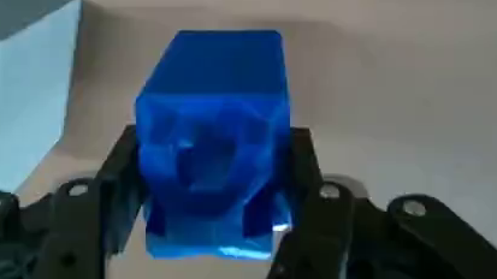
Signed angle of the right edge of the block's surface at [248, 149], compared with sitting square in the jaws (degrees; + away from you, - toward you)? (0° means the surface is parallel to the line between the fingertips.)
4
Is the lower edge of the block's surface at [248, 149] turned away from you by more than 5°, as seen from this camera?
Yes.
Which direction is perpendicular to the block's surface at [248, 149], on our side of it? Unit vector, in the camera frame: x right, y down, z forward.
[0.06, 0.28, -0.96]
